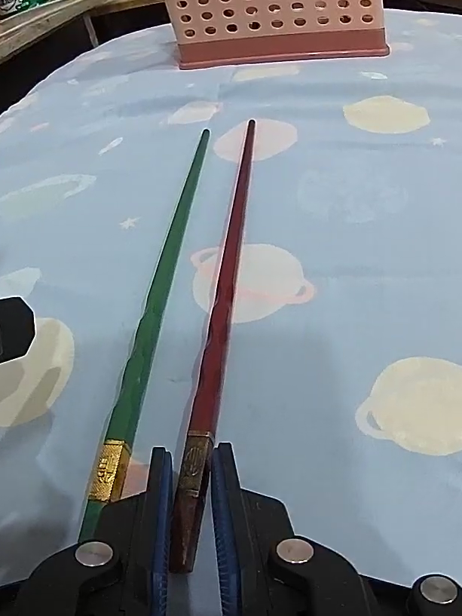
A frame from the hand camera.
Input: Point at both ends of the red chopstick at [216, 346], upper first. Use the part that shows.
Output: [251, 120] and [176, 572]
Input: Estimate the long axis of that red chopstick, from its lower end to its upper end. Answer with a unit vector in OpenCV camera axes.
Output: x=0.11, y=-0.73, z=0.67
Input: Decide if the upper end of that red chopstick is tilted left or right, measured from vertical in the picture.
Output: right
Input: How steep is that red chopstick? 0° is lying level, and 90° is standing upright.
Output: 0°
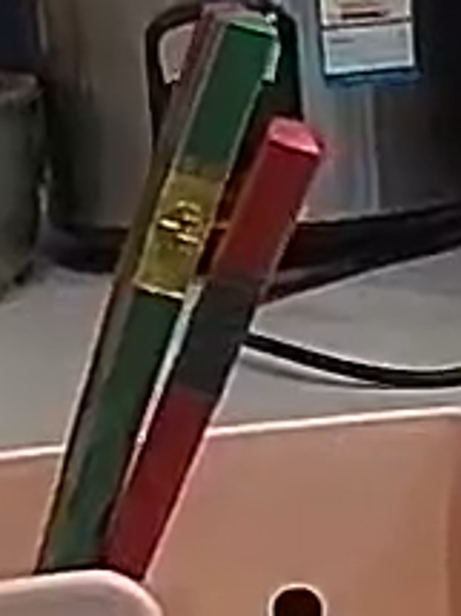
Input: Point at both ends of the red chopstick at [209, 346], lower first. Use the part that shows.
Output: [119, 571] and [302, 124]
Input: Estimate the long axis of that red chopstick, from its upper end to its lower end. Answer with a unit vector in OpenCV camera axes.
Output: x=-0.31, y=0.79, z=0.52
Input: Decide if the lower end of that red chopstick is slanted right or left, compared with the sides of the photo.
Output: left
